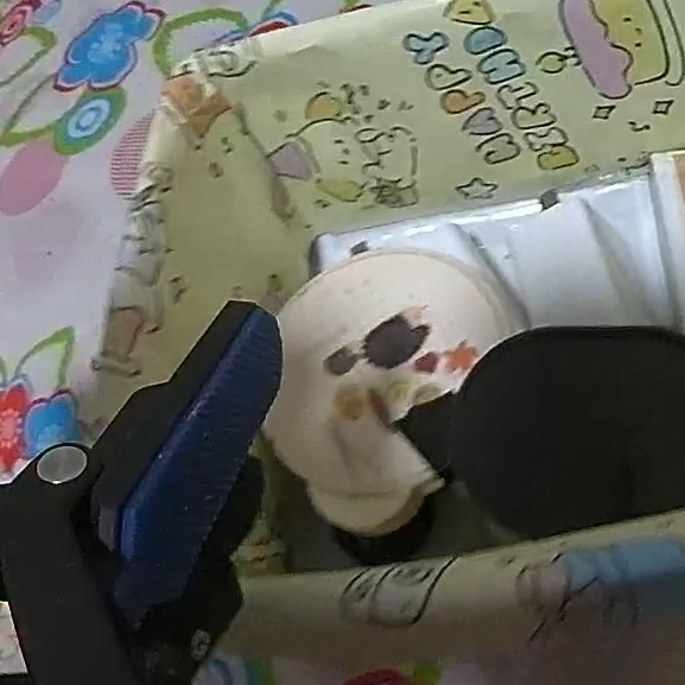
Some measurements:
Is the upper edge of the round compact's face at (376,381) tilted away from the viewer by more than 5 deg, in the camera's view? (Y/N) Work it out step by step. Normal (right, down, forward): x=-0.39, y=-0.43, z=-0.81
Result: Y
